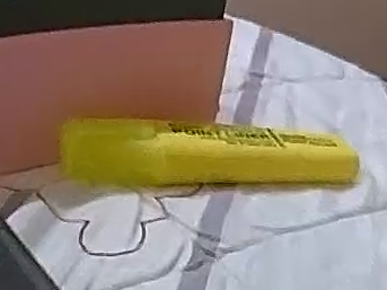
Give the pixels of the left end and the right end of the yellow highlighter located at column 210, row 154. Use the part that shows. column 61, row 154 and column 358, row 163
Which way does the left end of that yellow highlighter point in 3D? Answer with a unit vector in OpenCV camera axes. x=-0.94, y=-0.02, z=-0.33
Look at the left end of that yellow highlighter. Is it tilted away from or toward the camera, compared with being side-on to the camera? toward the camera
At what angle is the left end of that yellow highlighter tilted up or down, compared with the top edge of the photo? 2° up
